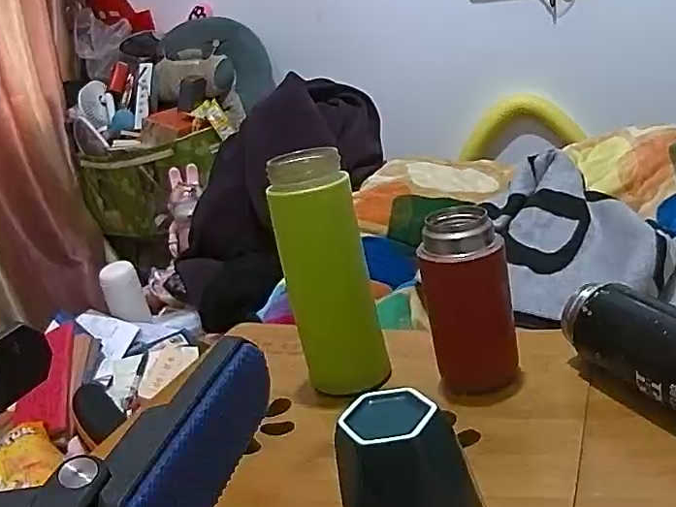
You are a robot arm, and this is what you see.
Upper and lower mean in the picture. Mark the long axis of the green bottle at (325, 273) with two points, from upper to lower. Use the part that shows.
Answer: (298, 152) and (359, 393)
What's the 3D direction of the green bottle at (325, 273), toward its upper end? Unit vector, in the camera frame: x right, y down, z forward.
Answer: (-0.22, -0.93, -0.30)
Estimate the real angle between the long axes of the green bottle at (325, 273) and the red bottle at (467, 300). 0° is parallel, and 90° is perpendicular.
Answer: 2 degrees
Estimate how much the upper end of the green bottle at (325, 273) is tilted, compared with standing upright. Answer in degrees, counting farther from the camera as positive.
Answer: 2
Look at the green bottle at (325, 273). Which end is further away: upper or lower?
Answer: lower
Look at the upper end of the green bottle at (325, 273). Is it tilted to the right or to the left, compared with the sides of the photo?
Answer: left
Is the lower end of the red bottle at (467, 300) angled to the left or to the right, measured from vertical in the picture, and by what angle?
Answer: 9 degrees right
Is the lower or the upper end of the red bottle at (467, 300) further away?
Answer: lower
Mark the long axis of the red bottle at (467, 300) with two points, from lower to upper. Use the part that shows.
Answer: (482, 394) and (454, 206)
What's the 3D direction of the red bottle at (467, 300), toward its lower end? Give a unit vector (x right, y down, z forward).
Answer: (0.18, 0.94, 0.29)
